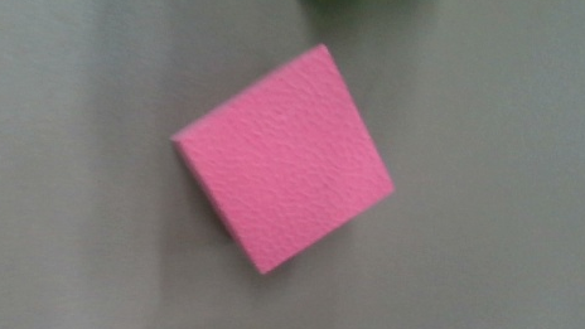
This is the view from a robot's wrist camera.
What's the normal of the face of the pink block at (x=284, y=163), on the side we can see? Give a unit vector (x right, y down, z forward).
[0.28, 0.05, -0.96]
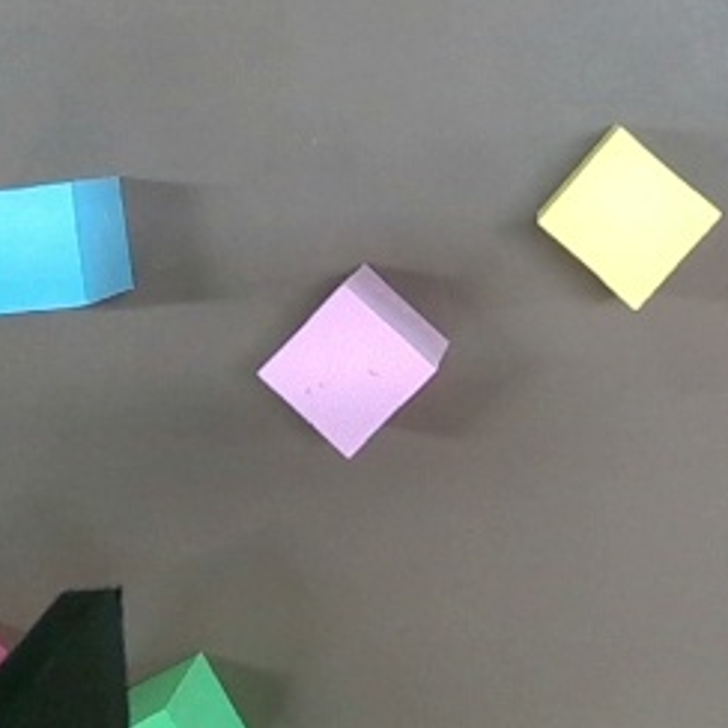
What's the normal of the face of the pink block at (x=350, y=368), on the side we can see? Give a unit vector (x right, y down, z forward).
[-0.18, 0.22, -0.96]
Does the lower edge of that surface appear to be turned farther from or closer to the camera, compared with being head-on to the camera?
farther from the camera
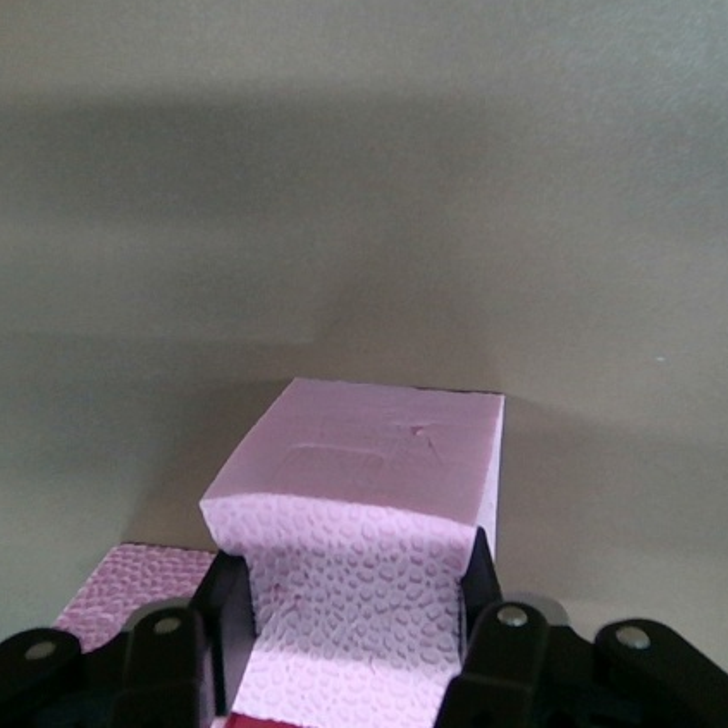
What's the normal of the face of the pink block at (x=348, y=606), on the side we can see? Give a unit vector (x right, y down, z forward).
[-0.24, 0.35, -0.91]
